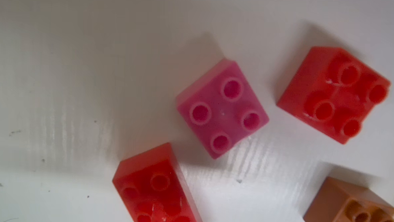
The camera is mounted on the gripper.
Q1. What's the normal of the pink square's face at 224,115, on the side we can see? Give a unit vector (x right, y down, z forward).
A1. x=0.10, y=0.21, z=-0.97

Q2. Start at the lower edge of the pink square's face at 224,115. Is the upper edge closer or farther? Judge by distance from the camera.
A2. Closer

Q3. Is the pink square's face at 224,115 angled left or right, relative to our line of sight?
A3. Right

